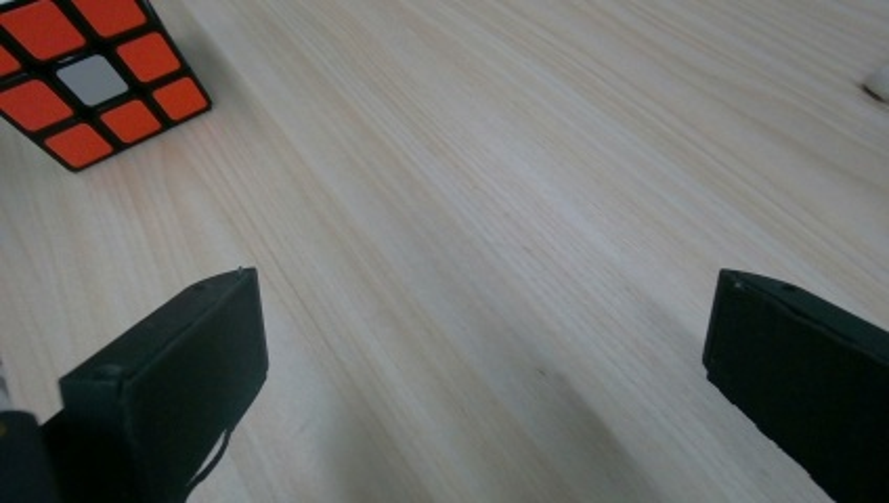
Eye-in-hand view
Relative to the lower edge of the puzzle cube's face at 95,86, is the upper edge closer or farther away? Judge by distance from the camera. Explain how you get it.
Normal (right, down, forward): x=0.59, y=0.71, z=-0.39
Result: closer
